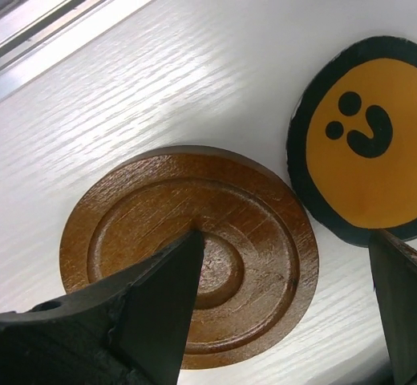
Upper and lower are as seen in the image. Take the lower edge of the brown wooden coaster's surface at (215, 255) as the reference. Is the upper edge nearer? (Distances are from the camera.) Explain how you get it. Normal (right, down, forward): (-0.14, 0.32, -0.94)
Result: yep
